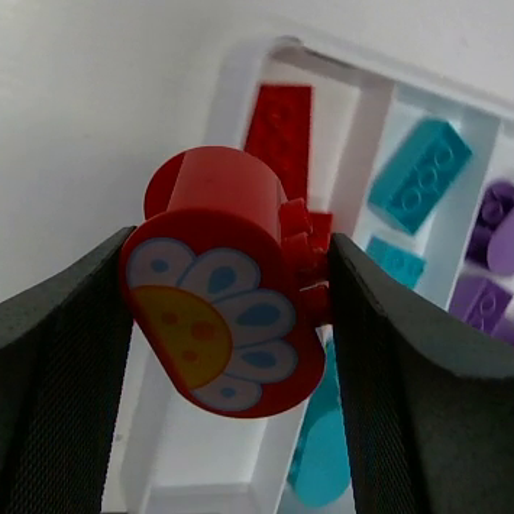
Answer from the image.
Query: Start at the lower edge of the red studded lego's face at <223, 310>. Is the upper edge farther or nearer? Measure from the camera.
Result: Nearer
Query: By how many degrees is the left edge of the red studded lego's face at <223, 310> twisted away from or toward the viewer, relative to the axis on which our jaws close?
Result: 1° away
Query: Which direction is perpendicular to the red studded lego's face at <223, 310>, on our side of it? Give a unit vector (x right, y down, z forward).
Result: x=-0.04, y=0.59, z=-0.81
